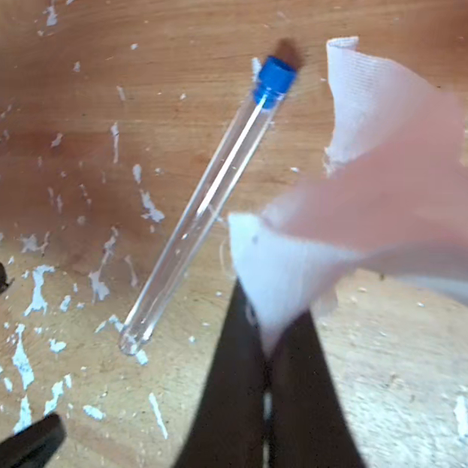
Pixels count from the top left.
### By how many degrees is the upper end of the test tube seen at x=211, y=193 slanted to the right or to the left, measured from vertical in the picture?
29 degrees right

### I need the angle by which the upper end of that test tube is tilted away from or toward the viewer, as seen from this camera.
34 degrees toward

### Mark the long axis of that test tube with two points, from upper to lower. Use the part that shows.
x=285, y=63 and x=122, y=351

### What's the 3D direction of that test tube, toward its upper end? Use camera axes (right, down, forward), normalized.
[0.47, -0.70, -0.55]

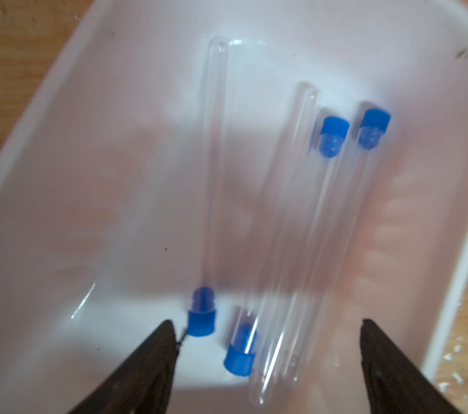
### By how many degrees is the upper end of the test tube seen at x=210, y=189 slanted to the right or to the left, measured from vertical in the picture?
3 degrees right

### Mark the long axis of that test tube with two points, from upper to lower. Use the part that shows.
x=219, y=38 and x=202, y=336

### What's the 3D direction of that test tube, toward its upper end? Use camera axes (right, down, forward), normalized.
[0.05, -1.00, 0.04]

